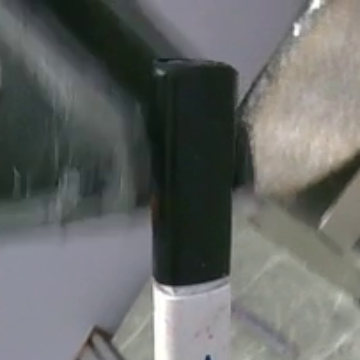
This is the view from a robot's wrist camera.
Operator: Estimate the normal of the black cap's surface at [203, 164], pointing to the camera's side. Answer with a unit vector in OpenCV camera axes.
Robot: x=0.33, y=0.00, z=-0.94
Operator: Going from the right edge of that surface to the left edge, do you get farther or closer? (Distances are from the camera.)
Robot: Closer
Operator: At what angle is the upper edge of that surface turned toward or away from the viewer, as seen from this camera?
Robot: 1 deg away
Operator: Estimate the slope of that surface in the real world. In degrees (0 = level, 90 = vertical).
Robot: 81 deg
